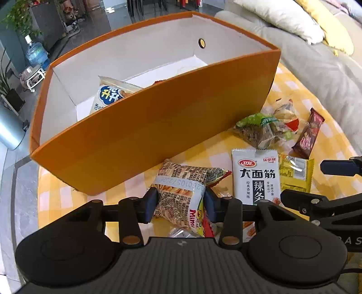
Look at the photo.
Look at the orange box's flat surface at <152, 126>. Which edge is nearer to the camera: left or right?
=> The left edge.
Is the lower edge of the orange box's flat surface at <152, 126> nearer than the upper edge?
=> No.
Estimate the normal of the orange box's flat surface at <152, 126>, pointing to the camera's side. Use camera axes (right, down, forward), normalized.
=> x=0.48, y=0.72, z=-0.50
